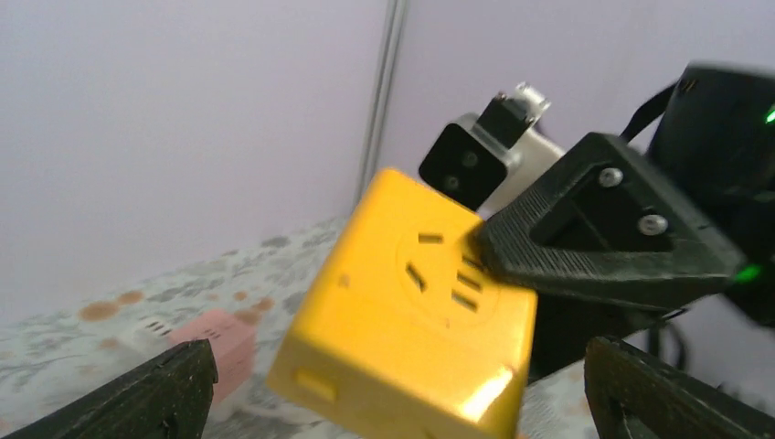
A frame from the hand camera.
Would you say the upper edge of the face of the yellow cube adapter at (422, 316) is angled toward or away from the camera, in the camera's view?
Away
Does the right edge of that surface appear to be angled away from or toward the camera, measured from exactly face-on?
Away
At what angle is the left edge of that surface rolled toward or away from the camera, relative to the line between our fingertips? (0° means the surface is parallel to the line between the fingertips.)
Toward by 18°
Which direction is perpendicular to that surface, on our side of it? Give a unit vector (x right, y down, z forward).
x=0.29, y=-0.55, z=-0.79
